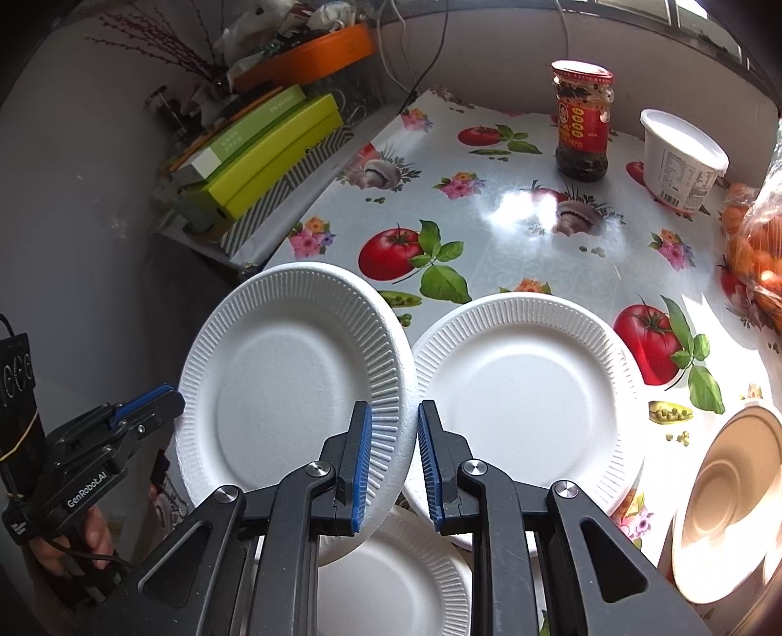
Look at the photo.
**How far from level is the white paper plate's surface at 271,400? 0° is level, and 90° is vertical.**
10 deg

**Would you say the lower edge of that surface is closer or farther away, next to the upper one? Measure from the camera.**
closer

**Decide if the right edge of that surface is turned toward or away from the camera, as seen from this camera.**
toward

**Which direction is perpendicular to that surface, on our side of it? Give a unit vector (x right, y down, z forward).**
[-0.29, -0.35, -0.89]

